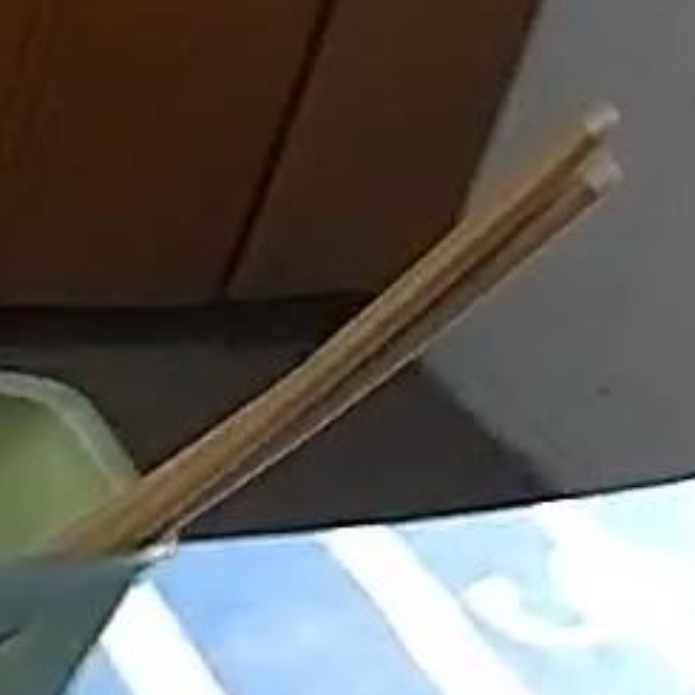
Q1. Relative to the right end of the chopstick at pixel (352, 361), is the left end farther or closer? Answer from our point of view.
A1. farther

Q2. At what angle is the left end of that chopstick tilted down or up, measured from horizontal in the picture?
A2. down by 39°

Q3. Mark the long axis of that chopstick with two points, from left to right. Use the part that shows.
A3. (62, 577) and (626, 128)

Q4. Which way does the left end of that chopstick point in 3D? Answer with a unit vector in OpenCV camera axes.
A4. x=-0.78, y=0.59, z=0.21

